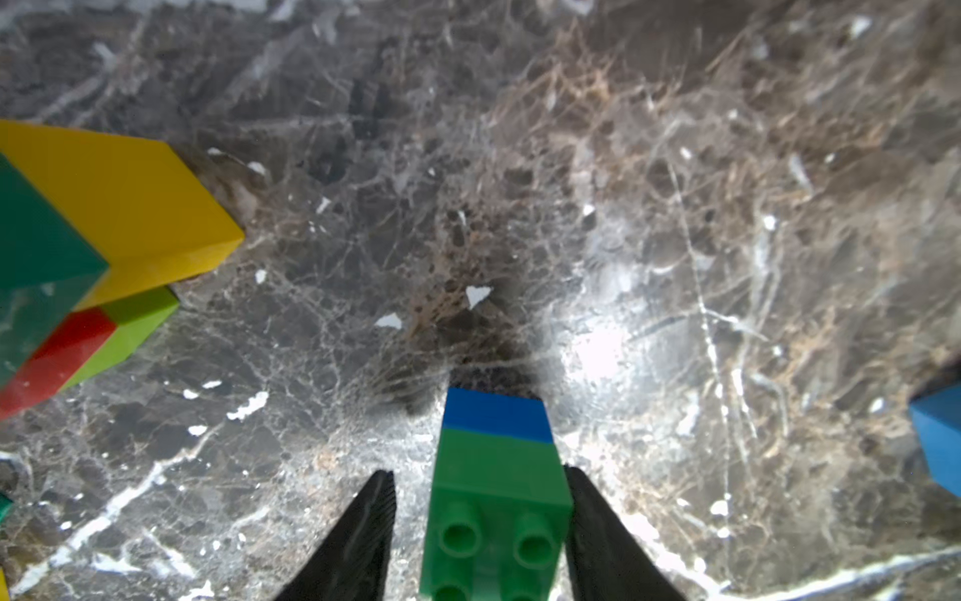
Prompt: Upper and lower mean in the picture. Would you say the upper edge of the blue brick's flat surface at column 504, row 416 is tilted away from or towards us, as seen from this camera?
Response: away

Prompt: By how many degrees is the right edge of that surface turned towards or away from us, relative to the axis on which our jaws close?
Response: 7 degrees away

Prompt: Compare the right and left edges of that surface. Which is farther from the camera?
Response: right

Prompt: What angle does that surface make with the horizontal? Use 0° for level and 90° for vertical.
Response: 89 degrees

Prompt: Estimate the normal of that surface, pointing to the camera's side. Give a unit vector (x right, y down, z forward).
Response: x=0.13, y=-0.94, z=-0.31

